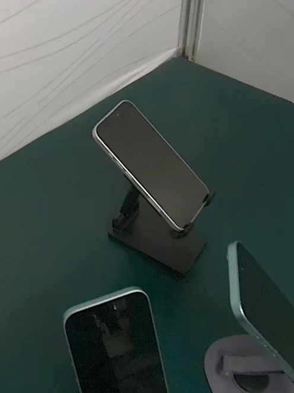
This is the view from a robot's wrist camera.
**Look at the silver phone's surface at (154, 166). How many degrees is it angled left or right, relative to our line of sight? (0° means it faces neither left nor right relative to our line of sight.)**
right by 36°

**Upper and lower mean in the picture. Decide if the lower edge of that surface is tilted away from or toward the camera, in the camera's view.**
toward the camera

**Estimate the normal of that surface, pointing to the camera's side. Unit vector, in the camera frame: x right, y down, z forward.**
[0.54, -0.32, -0.78]

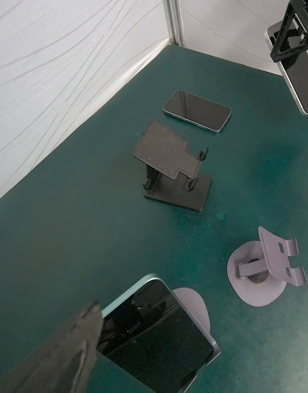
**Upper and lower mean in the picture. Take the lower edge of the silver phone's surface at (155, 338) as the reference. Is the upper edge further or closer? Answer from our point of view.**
closer

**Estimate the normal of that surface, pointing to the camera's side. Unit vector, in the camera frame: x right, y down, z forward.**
[0.29, 0.33, -0.90]

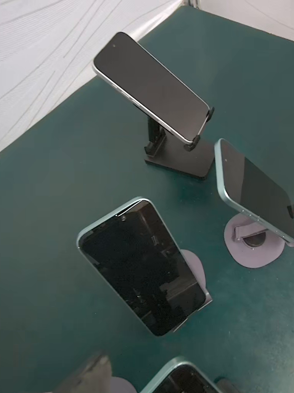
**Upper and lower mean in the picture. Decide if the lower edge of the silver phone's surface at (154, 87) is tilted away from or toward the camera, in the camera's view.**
toward the camera

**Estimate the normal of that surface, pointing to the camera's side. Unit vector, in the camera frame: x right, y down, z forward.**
[0.26, -0.26, -0.93]

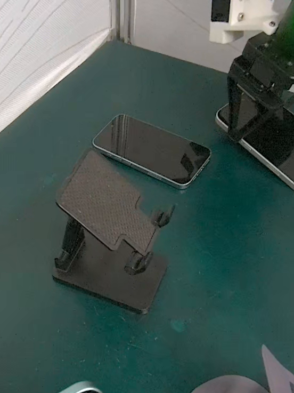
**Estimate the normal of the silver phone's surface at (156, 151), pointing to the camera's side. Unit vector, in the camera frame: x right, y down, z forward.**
[0.04, -0.69, -0.72]

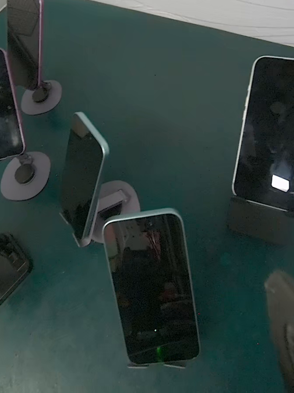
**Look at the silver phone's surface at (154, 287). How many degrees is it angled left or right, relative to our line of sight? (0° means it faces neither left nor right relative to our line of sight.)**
right by 3°

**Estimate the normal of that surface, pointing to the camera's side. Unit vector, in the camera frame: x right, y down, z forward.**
[0.03, 0.43, -0.90]

